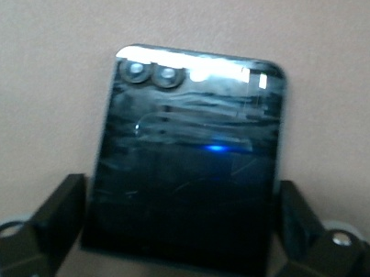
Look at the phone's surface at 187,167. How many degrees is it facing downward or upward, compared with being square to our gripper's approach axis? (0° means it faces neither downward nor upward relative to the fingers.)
18° up
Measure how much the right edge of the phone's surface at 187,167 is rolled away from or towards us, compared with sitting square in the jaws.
3° towards
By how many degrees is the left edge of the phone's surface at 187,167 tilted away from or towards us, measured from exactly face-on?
6° away
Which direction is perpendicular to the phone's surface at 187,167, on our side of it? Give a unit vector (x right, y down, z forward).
(-0.11, 0.02, -0.99)
